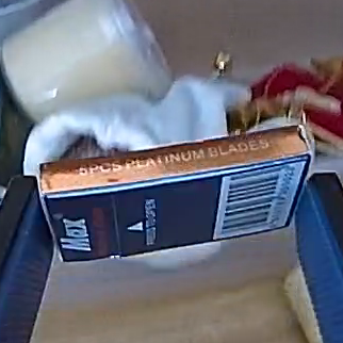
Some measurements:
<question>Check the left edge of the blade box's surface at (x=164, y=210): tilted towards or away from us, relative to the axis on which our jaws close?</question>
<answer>towards us</answer>
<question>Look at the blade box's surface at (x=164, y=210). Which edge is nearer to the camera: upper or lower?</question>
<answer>the upper edge</answer>
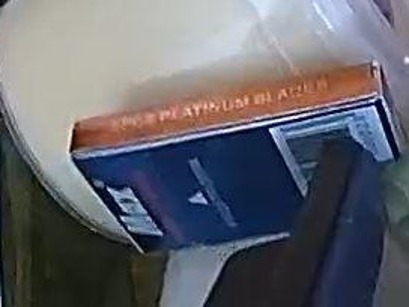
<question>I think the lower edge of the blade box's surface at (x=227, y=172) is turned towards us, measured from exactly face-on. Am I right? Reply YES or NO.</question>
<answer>NO</answer>
